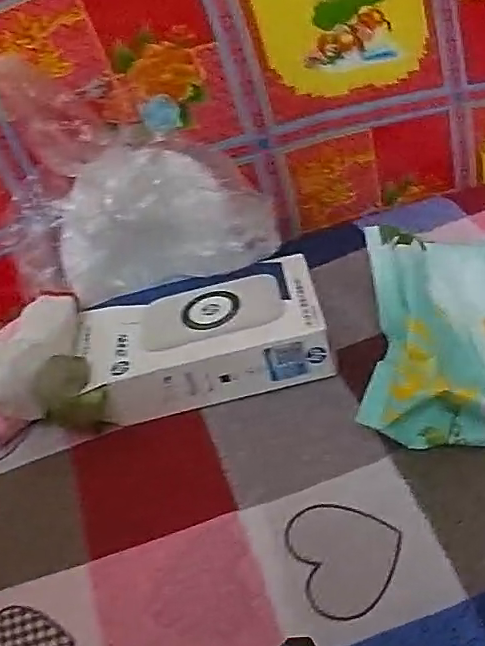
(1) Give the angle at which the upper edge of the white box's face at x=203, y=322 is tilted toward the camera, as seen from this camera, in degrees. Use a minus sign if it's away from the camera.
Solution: -52
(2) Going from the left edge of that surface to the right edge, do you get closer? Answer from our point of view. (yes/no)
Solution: yes
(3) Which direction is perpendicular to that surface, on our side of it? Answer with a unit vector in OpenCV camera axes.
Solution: x=-0.25, y=-0.75, z=-0.61
